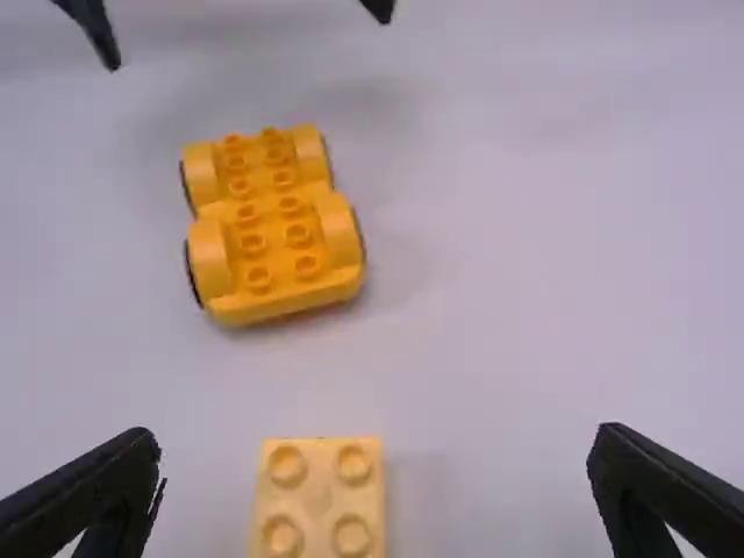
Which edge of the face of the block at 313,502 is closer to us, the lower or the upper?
lower
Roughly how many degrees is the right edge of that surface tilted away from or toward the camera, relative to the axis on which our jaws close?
1 degree away
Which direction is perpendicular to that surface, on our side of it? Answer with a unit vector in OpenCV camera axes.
(0.00, -0.61, -0.79)
